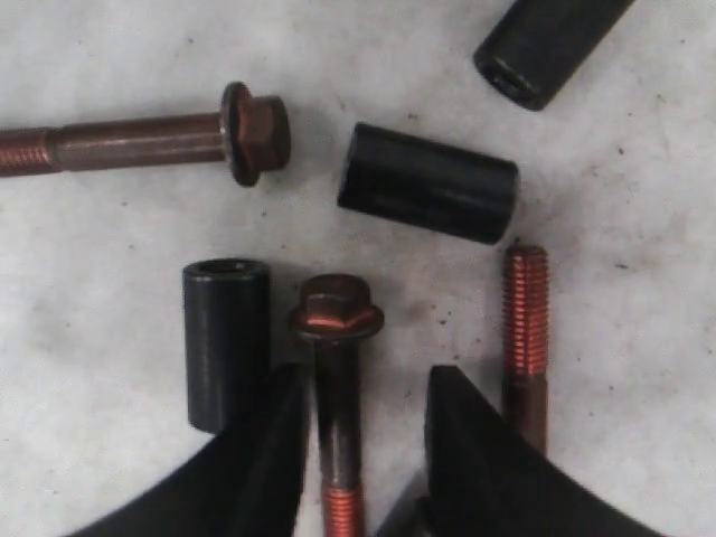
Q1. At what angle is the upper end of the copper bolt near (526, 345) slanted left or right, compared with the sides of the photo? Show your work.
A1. Ends: upper (527, 246); lower (525, 451)
Result: Right by 1°.

